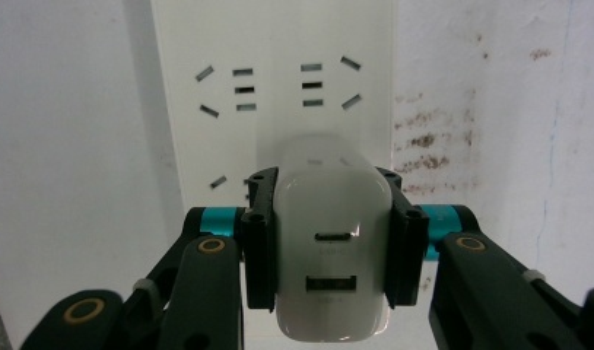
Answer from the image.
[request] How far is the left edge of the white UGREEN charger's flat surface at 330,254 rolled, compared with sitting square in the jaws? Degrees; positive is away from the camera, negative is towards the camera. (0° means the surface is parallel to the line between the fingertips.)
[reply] -1
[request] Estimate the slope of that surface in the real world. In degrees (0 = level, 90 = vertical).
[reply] 3°
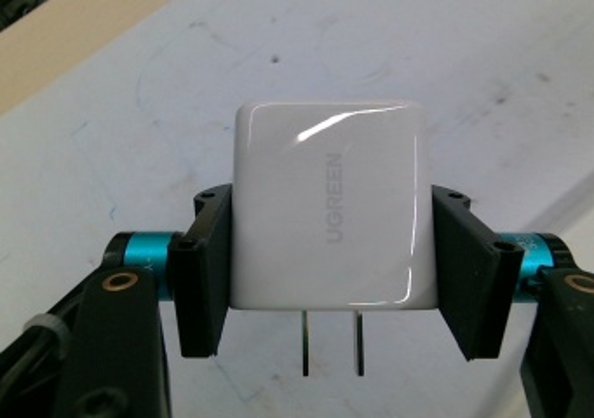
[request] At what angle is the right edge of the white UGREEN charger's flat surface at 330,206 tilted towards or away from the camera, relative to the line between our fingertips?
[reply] 2° towards
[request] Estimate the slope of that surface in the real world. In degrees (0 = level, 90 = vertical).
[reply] 5°
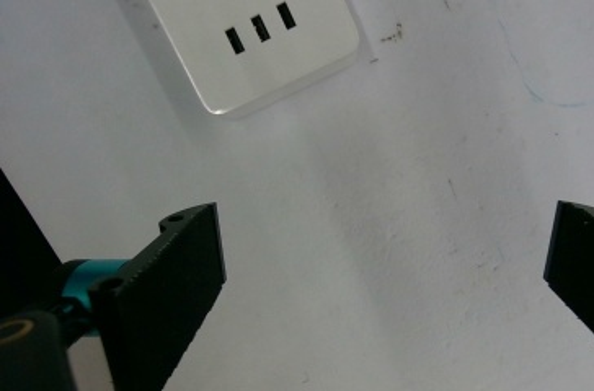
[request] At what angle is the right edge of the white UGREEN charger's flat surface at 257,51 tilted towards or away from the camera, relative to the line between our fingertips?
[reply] 2° away
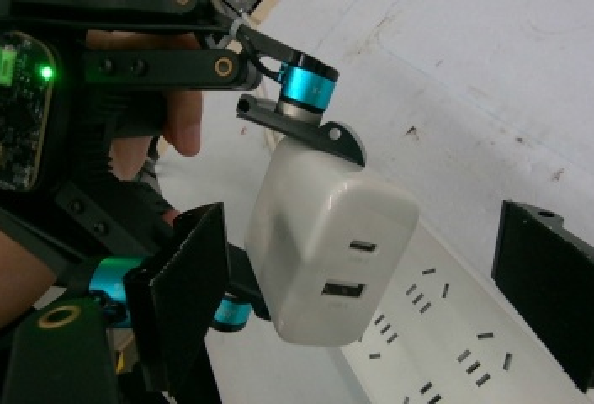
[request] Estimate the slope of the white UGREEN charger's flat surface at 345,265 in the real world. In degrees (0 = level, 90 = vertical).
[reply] 67°
